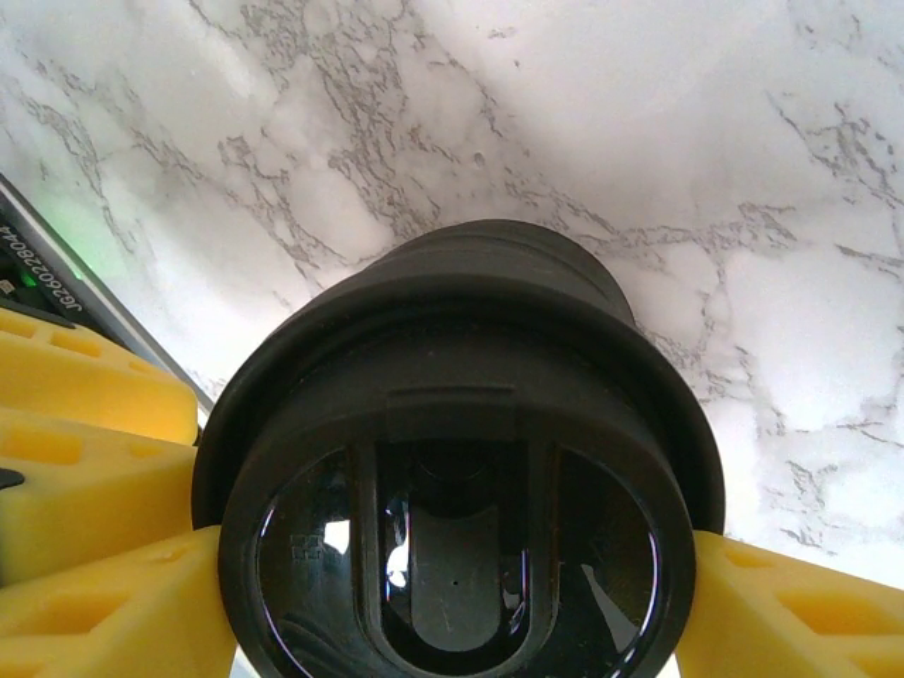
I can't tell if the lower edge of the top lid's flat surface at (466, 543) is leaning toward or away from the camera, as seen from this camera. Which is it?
Away from the camera.
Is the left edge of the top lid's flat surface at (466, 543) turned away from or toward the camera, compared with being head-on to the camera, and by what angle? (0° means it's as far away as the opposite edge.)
Away from the camera by 2 deg.
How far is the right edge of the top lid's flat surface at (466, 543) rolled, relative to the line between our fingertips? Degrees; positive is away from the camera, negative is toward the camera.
-2
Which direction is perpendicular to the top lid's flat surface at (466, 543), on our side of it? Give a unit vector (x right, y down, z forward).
x=-0.05, y=0.26, z=-0.96
